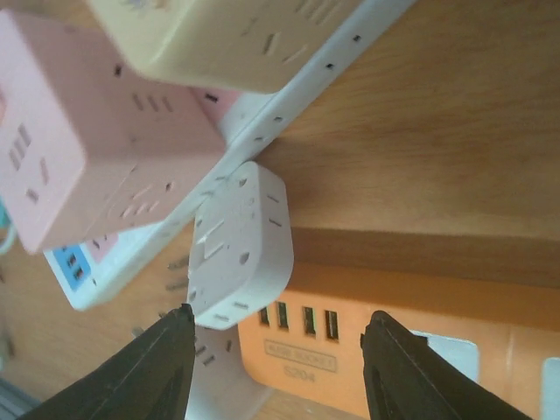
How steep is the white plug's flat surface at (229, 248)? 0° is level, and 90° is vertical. 39 degrees
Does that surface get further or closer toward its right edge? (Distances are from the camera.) Closer
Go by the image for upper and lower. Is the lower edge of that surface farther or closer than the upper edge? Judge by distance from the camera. Closer
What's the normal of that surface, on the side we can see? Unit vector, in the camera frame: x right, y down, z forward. (-0.74, -0.38, -0.56)
